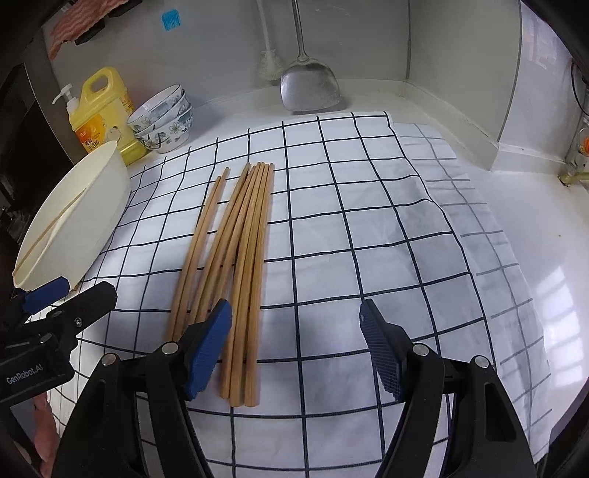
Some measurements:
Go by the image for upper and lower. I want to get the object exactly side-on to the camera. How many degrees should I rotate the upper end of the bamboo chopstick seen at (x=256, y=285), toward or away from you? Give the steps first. Ends: upper (x=271, y=163); lower (x=249, y=406)
Axis, lower to upper (right, down, forward): (0.01, -0.81, 0.59)
Result: turn it toward me by 33 deg
